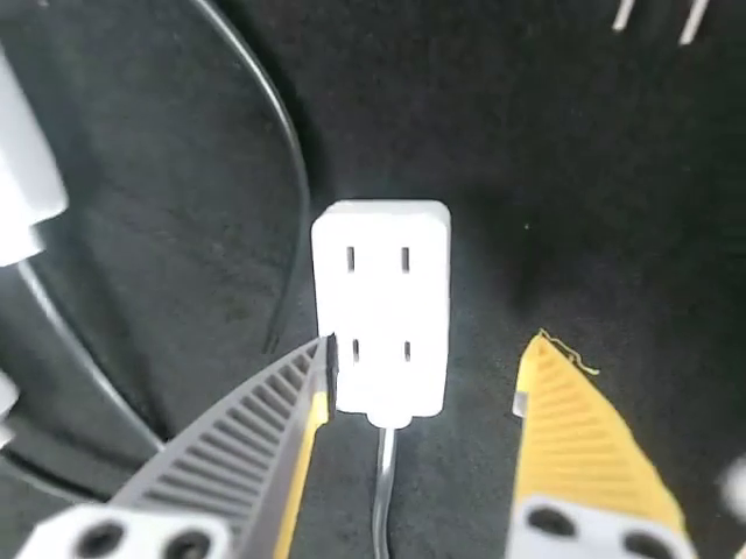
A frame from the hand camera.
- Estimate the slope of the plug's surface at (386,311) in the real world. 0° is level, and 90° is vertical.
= 2 degrees
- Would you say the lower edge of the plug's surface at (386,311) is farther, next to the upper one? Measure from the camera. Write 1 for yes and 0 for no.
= 1
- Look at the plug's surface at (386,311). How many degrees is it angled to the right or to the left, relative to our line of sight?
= 10 degrees to the left
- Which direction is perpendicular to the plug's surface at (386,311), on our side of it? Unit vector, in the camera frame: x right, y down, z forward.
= [-0.19, 0.32, -0.93]
